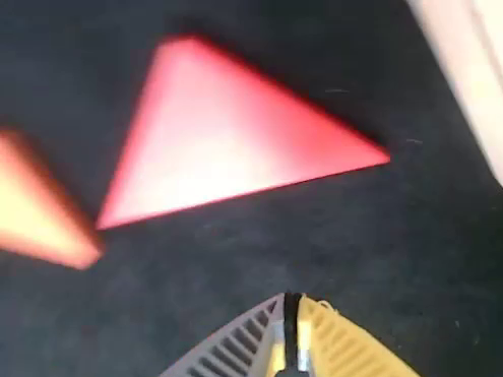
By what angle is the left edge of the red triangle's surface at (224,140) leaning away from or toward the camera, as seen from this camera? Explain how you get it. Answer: Normal (right, down, forward): [-0.07, 0.46, -0.88]
Result: away from the camera by 8°
